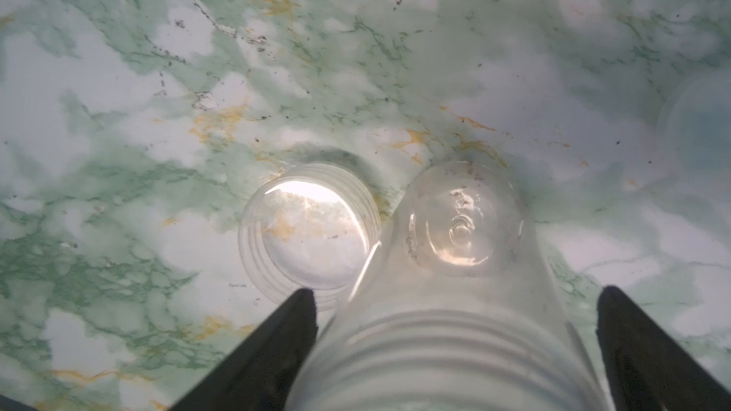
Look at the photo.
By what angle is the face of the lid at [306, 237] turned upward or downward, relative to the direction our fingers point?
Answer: 19 degrees upward
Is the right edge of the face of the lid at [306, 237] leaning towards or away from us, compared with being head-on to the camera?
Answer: Towards us
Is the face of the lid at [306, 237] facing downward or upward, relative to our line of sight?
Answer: Downward
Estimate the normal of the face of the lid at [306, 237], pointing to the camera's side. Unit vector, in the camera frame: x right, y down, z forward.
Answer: [-0.27, 0.35, -0.90]
